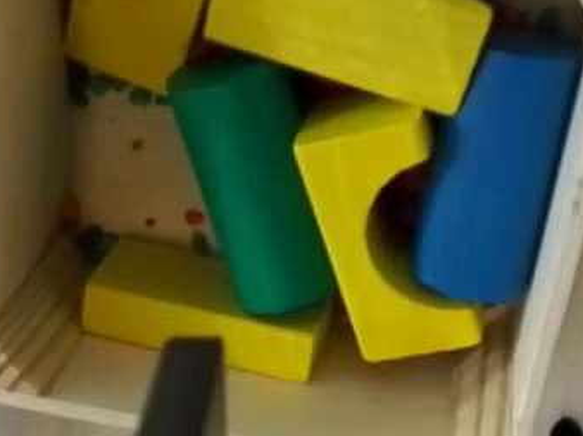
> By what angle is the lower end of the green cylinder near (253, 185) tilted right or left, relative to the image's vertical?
15 deg right
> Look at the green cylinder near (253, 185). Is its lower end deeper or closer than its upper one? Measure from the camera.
Deeper
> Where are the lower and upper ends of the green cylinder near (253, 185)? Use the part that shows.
(287, 313) and (218, 55)
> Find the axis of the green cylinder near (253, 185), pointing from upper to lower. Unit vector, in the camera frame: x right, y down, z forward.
(0.23, 0.90, 0.37)
